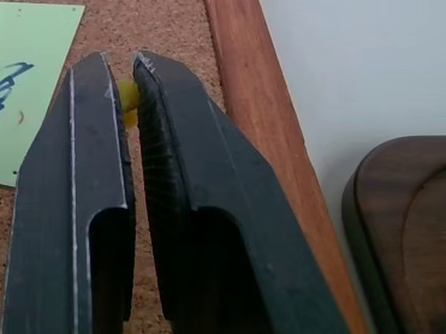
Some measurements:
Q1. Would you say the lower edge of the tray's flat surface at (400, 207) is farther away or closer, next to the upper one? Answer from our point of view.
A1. closer

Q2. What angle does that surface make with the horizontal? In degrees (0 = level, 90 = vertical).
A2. 4 degrees

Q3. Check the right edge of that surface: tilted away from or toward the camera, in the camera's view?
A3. away from the camera

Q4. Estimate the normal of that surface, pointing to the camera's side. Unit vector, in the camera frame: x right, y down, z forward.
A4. (0.19, -0.55, -0.81)

